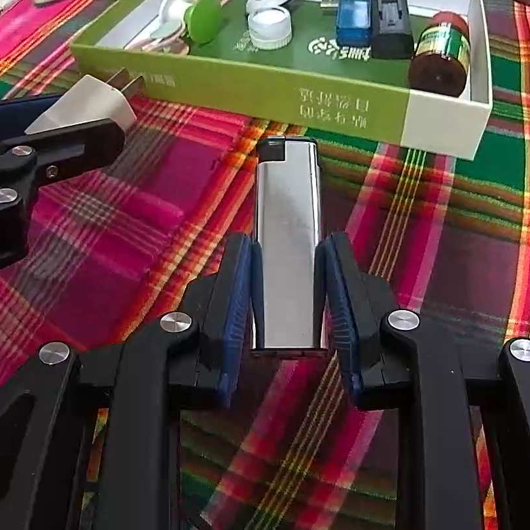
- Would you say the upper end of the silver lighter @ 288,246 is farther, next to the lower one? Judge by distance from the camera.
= Yes.
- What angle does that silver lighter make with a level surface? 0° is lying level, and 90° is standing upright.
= 7 degrees.
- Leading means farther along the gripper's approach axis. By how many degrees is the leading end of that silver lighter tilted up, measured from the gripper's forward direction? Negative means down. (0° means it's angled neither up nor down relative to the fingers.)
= 39
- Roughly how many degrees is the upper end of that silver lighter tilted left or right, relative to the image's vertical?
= 0 degrees.
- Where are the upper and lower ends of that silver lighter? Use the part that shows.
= 287,137 and 289,355
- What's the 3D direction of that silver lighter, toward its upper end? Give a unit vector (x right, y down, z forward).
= (0.02, -0.95, 0.32)
